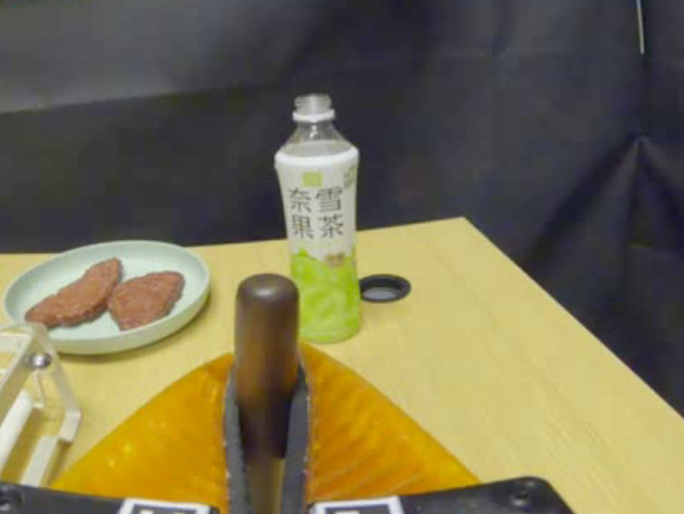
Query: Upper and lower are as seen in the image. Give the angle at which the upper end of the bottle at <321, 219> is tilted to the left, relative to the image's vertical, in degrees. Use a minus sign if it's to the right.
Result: 6
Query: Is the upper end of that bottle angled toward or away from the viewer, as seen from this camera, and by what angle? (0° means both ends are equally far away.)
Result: toward by 22°
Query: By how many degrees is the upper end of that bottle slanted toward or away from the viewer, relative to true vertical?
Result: 0°
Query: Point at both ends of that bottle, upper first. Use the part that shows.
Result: <307, 94> and <333, 343>
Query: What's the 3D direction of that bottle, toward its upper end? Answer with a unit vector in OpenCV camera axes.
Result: (-0.07, -0.90, -0.42)
